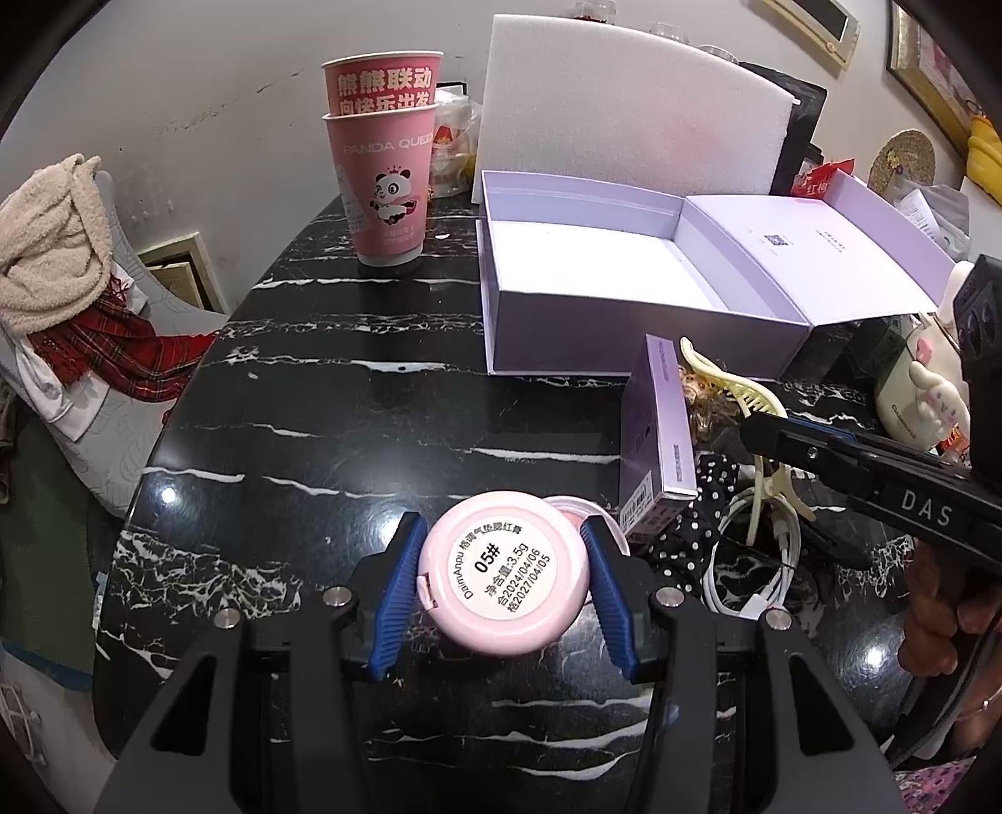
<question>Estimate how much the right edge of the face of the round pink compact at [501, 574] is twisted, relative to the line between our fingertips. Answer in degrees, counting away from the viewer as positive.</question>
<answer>0</answer>
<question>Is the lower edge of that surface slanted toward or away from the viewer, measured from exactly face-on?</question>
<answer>toward</answer>
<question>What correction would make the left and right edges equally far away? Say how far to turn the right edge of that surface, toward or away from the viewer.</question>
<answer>turn it toward the viewer by 1 deg</answer>
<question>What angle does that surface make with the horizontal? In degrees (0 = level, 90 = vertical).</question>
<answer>6 deg</answer>
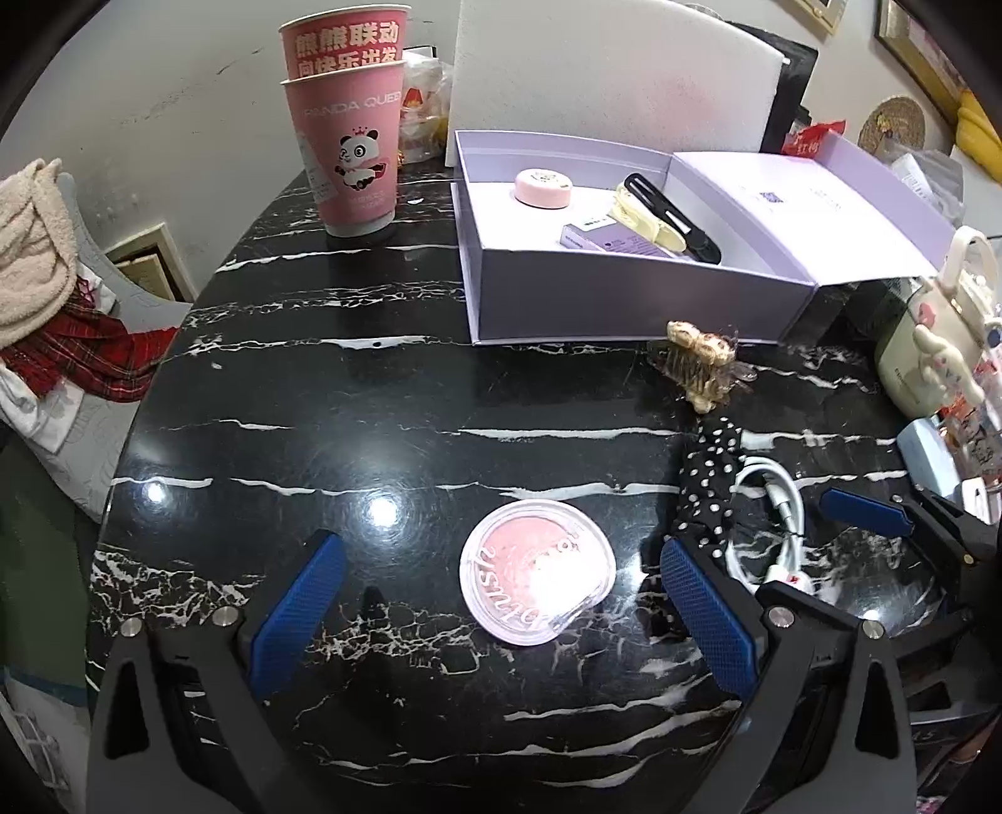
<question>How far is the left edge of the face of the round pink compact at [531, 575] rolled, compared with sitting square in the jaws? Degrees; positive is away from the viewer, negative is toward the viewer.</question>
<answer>-6</answer>
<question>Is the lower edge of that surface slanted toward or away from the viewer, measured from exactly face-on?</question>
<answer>toward</answer>
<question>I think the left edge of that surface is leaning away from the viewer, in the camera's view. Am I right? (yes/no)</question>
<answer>no</answer>
